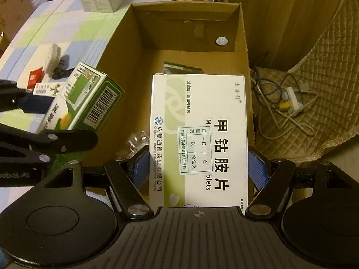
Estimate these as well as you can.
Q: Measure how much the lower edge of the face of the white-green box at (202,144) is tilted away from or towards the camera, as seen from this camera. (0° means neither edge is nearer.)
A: 2 degrees towards the camera.
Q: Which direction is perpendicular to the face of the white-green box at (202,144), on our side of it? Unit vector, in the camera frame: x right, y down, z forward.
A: [-0.04, -0.08, -1.00]
